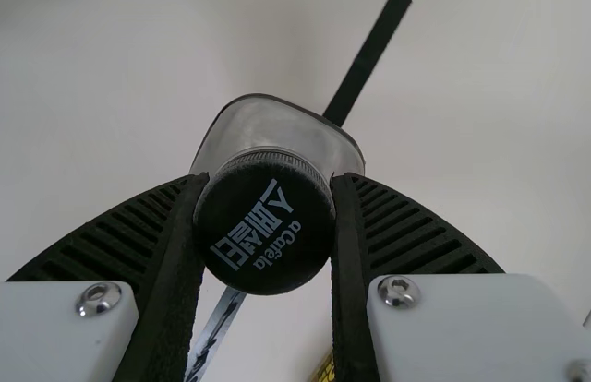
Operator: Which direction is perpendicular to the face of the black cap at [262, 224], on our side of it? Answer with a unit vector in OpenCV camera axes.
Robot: (-0.03, 0.29, -0.96)
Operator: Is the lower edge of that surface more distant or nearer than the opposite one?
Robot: More distant
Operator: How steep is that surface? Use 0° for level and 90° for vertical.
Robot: 12 deg
